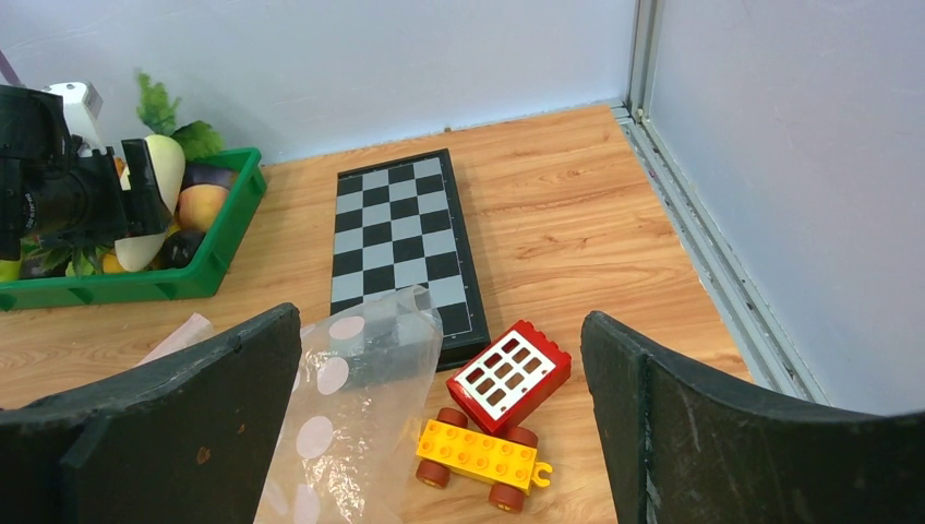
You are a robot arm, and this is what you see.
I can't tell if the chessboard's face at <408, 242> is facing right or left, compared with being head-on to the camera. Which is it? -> left
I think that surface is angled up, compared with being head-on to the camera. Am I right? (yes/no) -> yes
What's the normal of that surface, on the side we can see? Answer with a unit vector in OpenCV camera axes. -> x=-0.15, y=-0.65, z=-0.75
